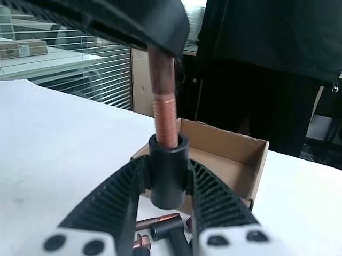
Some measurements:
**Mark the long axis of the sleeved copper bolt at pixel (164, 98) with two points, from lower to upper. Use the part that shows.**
(167, 148) and (161, 45)

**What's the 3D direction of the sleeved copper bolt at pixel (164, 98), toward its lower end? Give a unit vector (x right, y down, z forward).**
x=0.05, y=0.89, z=0.46

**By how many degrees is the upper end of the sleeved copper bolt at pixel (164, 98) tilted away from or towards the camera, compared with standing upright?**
Towards the camera by 1 deg.

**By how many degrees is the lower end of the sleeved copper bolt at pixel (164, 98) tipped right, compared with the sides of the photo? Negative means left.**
4

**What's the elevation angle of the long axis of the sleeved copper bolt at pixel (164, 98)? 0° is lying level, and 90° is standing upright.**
83 deg.

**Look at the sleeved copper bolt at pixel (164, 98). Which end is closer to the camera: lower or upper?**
The upper end.

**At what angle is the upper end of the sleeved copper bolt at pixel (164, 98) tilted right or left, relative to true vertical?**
Left by 7 deg.

